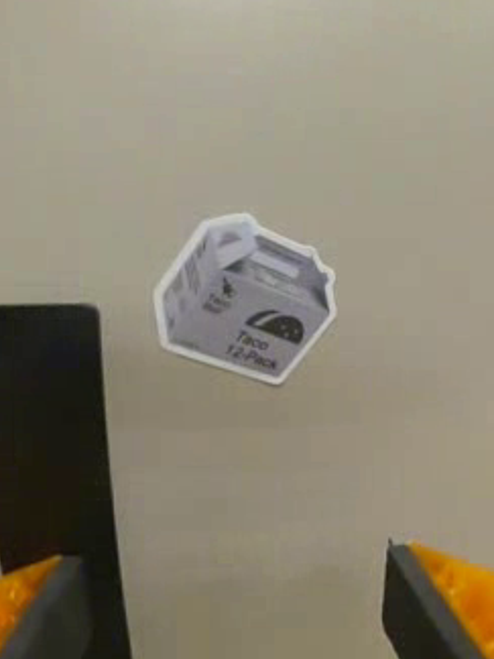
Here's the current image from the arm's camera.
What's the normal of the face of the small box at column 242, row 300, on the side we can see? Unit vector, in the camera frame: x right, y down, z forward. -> x=0.10, y=0.14, z=-0.98
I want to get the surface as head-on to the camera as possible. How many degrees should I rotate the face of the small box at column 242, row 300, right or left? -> Turn it left by 5 degrees.
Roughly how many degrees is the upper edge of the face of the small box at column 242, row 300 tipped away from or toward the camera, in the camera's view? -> Toward the camera by 5 degrees.
